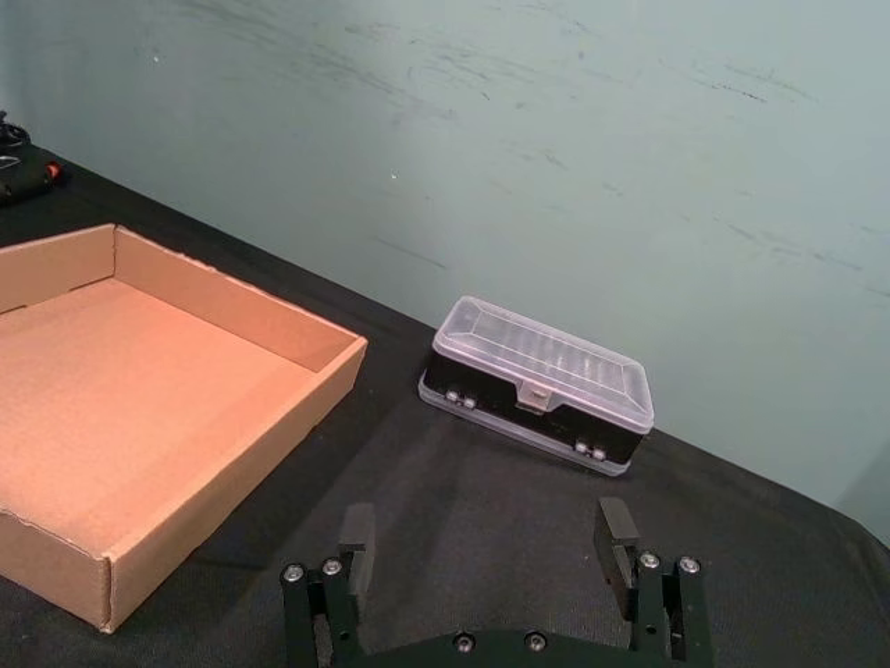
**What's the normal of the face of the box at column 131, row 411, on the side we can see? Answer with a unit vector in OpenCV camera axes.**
x=0.31, y=-0.84, z=-0.44

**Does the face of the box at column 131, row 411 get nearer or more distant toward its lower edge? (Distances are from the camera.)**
nearer

